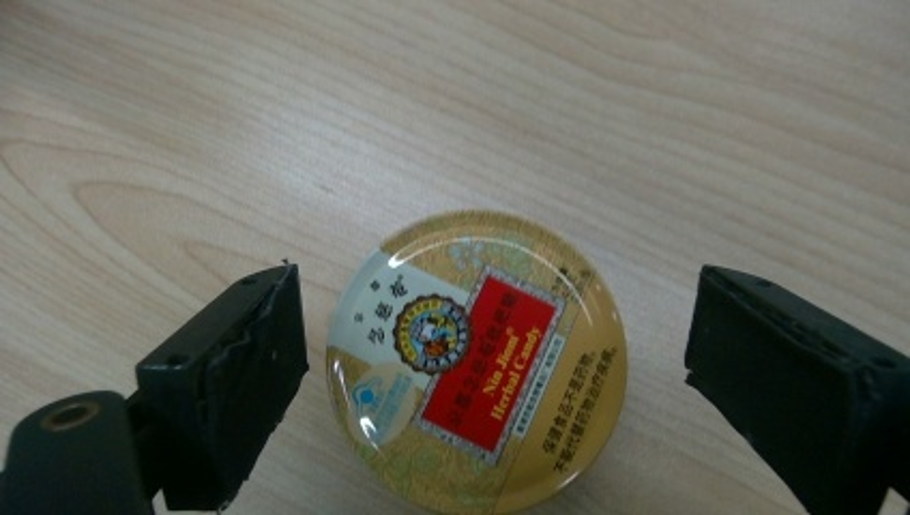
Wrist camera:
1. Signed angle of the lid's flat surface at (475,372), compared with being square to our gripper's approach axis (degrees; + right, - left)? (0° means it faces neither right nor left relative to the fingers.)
-1
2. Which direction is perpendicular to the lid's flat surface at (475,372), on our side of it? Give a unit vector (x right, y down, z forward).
[-0.01, -0.17, -0.99]
